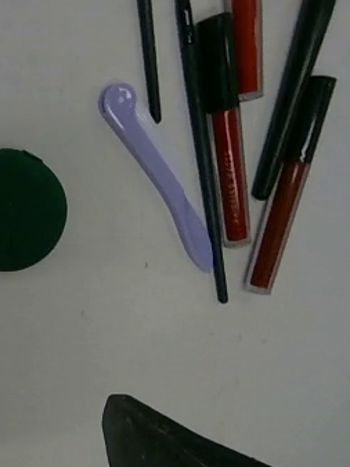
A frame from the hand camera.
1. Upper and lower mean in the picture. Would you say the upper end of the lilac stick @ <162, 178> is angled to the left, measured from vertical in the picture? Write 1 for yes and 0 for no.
1
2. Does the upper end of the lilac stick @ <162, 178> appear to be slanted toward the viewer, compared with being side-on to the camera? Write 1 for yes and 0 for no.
1
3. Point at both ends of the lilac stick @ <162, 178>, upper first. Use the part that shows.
<107, 86> and <215, 269>
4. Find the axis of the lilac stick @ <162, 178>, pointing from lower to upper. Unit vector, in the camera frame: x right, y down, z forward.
[-0.45, -0.74, -0.49]
